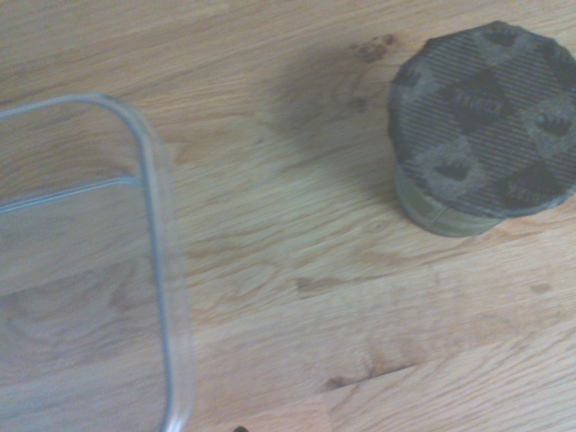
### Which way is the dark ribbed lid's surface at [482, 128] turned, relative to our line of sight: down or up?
Up.

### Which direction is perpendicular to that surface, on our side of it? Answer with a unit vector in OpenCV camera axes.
[-0.05, -0.33, -0.94]

